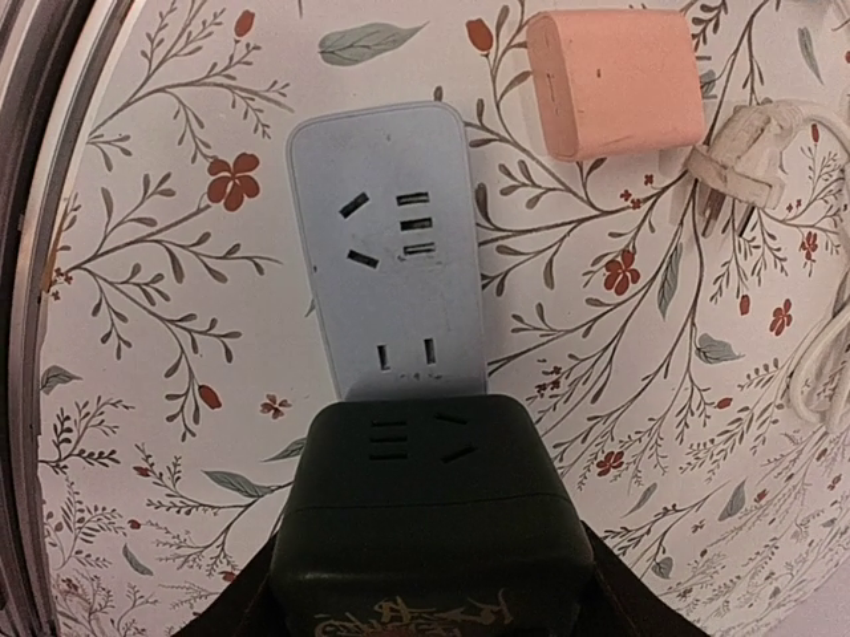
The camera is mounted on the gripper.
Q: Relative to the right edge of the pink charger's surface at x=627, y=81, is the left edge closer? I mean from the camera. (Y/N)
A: Y
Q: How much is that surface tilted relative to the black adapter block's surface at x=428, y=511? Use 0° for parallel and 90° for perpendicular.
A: 88 deg
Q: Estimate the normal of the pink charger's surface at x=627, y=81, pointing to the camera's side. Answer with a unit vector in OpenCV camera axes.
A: (0.08, 0.39, -0.92)
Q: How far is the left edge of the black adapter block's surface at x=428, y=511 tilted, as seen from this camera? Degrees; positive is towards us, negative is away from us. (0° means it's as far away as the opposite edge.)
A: -4
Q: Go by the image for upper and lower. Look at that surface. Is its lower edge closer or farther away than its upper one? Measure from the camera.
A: Closer
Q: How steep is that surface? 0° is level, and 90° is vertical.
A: 89 deg
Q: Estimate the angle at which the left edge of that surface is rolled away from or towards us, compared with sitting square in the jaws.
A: Away from us by 2 deg
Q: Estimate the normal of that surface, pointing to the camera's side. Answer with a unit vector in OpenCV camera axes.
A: (-0.05, -0.93, -0.37)
